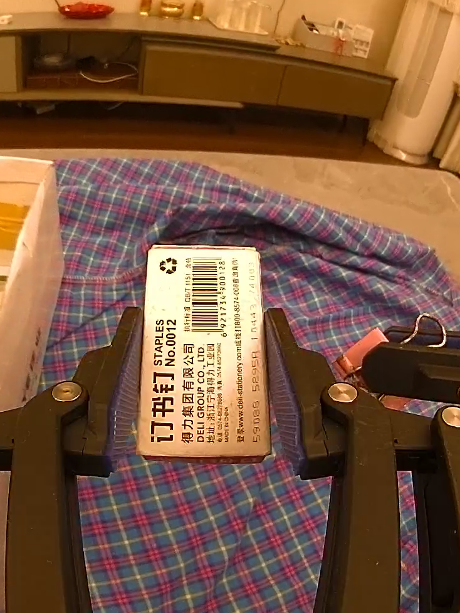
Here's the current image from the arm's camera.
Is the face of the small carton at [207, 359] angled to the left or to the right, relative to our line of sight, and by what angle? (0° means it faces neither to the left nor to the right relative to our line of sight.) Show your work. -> Normal (right, down, forward): [0.07, -0.35, -0.93]
Result: 1 deg right
